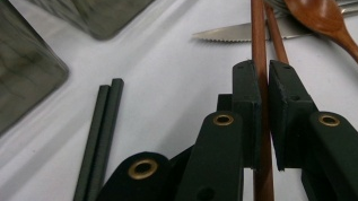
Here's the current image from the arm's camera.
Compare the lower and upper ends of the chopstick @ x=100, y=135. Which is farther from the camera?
Upper
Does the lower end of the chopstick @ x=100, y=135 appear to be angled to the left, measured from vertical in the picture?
Yes
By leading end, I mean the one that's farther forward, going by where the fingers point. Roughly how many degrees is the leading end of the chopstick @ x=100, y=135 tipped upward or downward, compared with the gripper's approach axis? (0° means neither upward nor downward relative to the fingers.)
Up by 43 degrees
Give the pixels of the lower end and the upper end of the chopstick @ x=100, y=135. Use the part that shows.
x=86, y=200 and x=112, y=78
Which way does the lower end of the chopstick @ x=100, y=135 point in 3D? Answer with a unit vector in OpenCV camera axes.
(-0.04, 0.93, -0.38)
